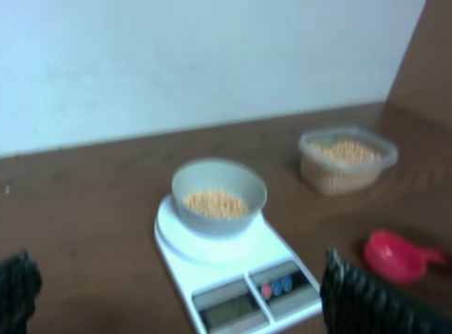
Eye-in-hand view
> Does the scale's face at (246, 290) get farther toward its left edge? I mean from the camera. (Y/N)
N
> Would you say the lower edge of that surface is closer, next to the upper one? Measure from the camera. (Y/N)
Y
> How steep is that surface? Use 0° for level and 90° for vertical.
6°
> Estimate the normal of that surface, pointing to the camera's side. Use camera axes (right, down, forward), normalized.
[0.20, -0.78, -0.59]
